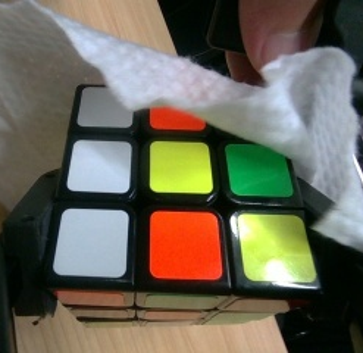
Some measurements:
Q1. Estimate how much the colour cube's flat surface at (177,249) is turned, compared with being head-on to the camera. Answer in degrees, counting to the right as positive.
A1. 7

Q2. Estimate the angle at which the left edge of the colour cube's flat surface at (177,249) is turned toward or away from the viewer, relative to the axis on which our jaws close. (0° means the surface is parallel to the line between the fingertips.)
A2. away from the viewer by 1 deg

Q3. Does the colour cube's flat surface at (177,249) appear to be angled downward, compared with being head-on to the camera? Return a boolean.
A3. false

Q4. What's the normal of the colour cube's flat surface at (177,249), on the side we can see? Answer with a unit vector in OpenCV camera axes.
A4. x=0.12, y=-0.51, z=-0.85

